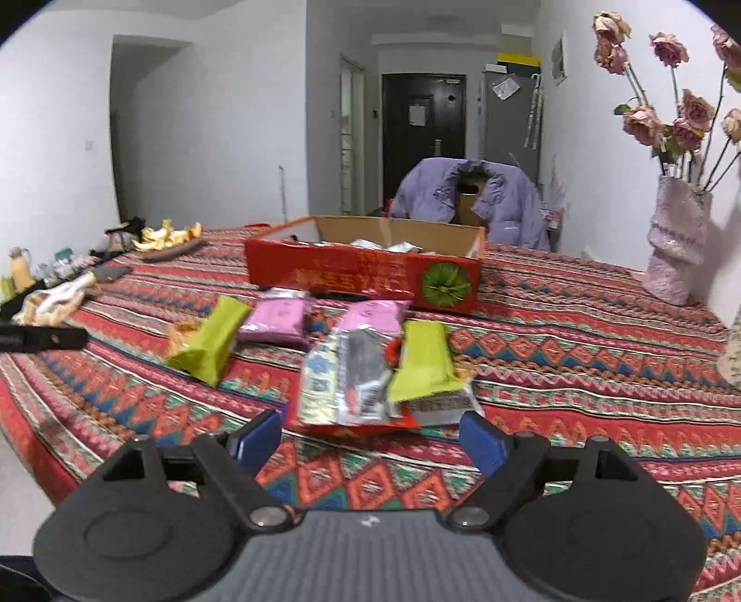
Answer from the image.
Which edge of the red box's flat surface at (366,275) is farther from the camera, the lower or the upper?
the lower edge
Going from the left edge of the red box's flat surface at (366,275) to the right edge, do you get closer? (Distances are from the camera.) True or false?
true
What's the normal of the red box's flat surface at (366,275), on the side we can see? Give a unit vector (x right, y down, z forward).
[-0.31, 0.42, -0.85]
